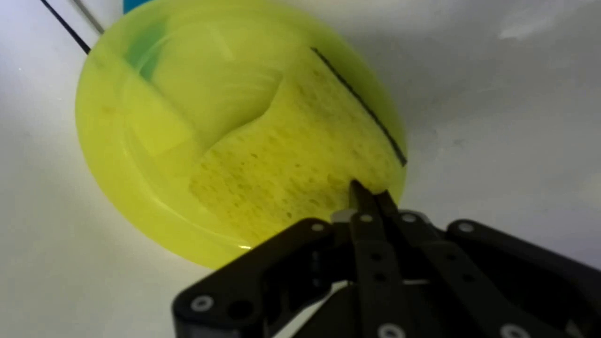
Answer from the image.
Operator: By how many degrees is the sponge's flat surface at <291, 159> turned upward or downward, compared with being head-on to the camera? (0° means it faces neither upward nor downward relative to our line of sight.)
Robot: downward by 24 degrees
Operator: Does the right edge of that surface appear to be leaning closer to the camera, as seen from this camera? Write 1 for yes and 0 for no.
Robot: 1
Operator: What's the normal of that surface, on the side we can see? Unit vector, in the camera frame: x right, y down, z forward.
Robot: [-0.27, 0.41, -0.87]
